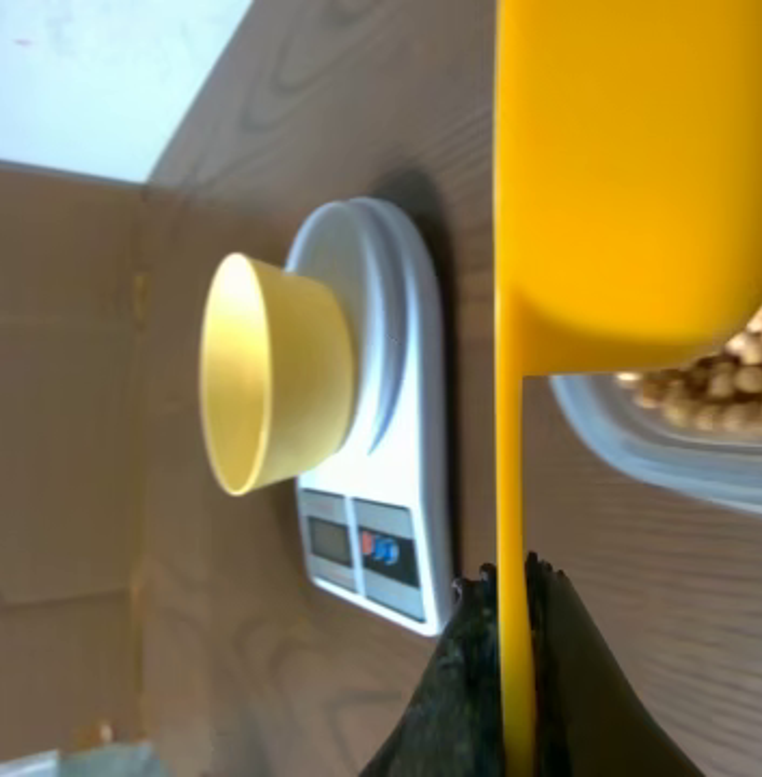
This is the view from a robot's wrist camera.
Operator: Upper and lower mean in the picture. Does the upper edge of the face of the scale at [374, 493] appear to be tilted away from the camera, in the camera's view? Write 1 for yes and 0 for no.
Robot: 0
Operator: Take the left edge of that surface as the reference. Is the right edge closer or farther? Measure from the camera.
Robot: closer
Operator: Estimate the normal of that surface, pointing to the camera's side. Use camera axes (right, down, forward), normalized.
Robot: (-0.88, 0.11, -0.46)
